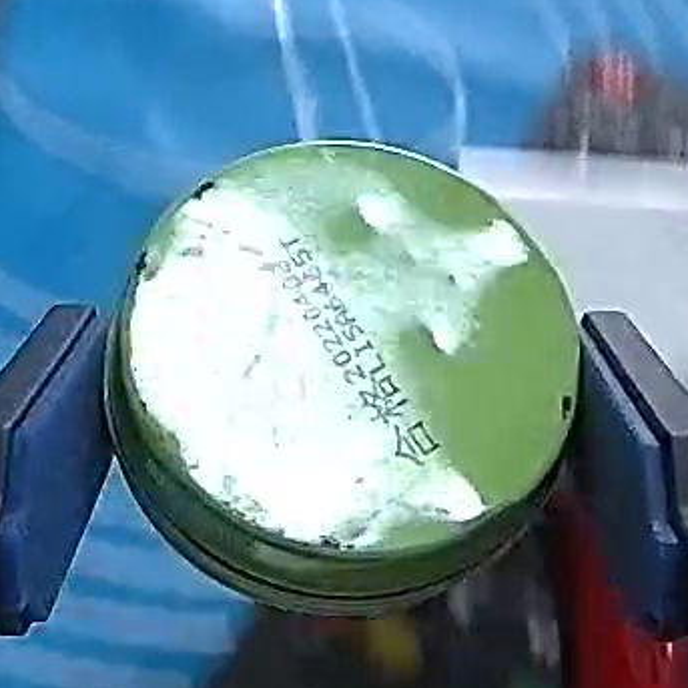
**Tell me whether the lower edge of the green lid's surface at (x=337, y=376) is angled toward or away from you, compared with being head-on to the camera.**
toward me

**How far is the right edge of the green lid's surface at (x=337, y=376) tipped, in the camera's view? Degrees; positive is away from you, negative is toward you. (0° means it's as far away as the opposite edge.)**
7

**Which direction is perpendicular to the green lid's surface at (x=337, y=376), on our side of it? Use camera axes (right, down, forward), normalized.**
[0.11, -0.47, -0.88]

